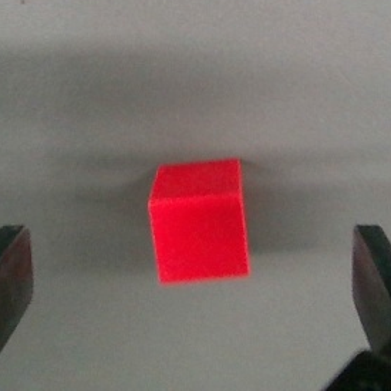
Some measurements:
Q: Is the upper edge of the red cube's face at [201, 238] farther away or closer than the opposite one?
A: Closer
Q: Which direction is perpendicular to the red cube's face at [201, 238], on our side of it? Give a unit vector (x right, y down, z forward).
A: (-0.03, 0.40, -0.92)
